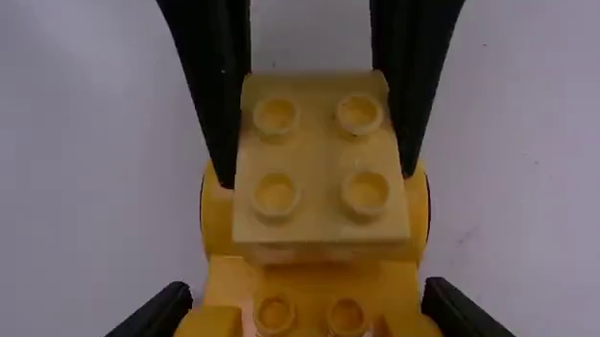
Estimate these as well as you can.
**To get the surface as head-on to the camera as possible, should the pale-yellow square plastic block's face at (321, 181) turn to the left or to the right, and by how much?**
0 deg

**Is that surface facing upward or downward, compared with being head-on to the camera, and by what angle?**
15 deg upward

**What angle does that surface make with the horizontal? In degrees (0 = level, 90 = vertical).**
16 deg

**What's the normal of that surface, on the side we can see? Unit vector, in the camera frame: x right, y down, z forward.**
(-0.06, -0.28, -0.96)

